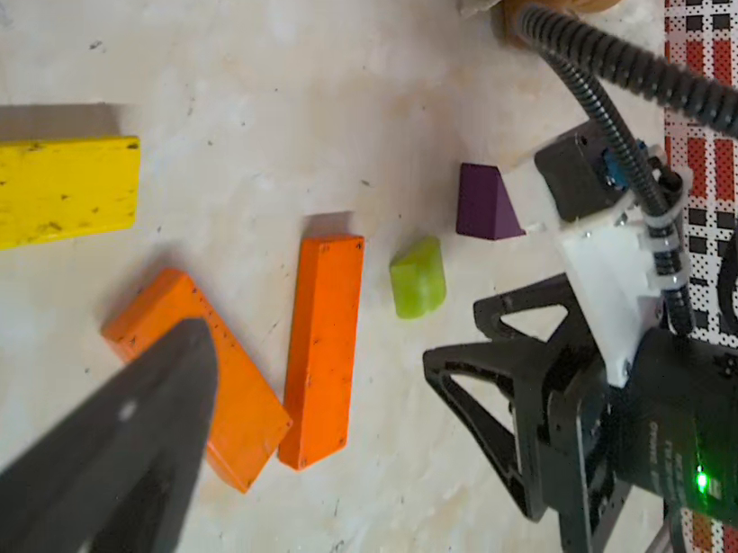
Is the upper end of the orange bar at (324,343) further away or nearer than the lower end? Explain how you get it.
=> Ends: upper (334,235); lower (314,469)
Axis, lower to upper (right, down, forward): x=0.05, y=-0.97, z=-0.23
Result: Nearer.
